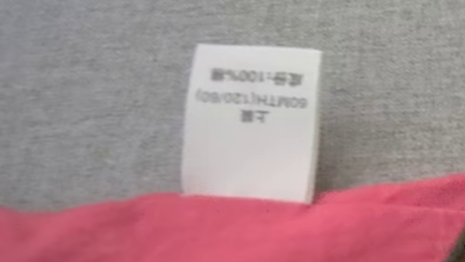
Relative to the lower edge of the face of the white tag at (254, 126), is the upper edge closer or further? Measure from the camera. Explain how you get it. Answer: Normal (right, down, forward): [-0.45, 0.18, -0.87]
Result: closer
